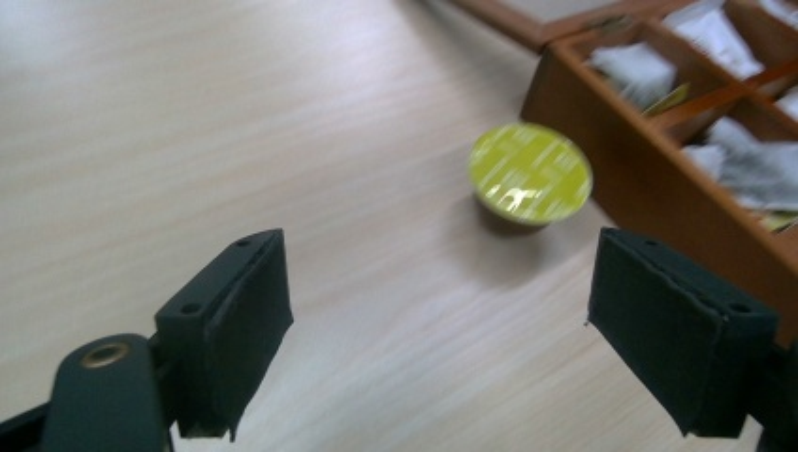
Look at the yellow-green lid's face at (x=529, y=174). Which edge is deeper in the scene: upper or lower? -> Upper.
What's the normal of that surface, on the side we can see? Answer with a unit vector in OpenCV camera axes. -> [0.00, -0.50, -0.87]
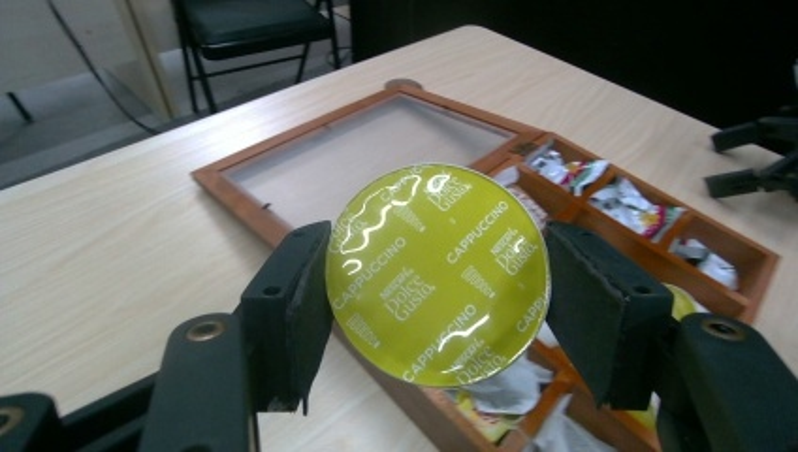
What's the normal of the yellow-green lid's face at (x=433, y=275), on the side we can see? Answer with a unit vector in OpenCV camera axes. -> [-0.04, -0.26, -0.97]
